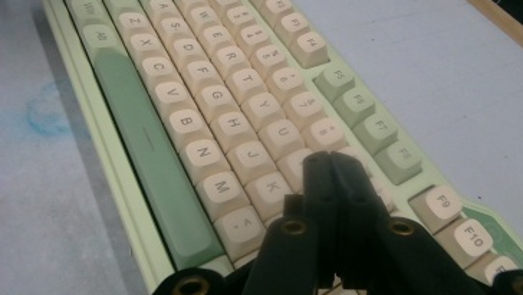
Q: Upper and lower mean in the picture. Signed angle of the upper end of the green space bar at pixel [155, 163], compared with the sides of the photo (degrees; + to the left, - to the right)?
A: 24
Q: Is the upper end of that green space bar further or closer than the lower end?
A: further
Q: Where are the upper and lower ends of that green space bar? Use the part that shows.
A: [104, 48] and [201, 264]
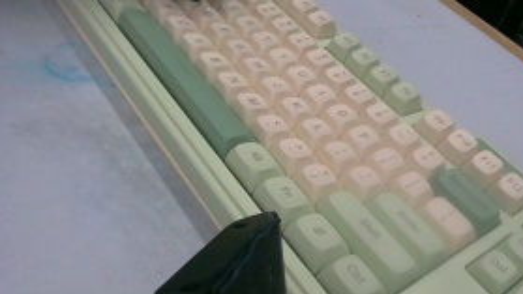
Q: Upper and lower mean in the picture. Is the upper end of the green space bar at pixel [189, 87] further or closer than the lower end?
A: further
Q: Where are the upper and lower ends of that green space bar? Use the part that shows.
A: [124, 11] and [242, 150]
